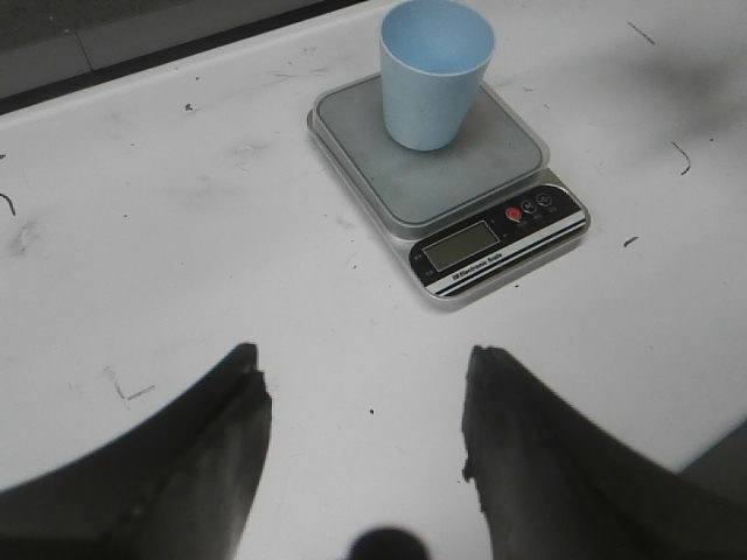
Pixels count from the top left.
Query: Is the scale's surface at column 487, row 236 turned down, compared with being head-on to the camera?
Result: No
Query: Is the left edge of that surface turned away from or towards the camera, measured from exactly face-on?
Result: Towards
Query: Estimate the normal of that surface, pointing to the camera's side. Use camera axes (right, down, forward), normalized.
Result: [0.12, -0.40, -0.91]
